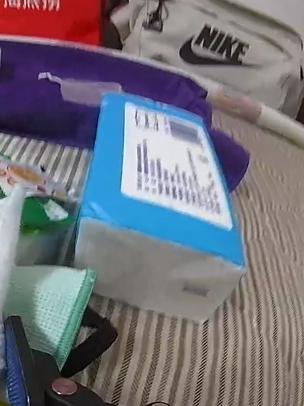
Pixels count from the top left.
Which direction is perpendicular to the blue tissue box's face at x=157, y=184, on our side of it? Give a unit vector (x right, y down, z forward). x=0.31, y=-0.73, z=-0.61
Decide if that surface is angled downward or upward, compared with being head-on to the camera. up
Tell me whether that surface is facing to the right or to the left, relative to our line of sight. right
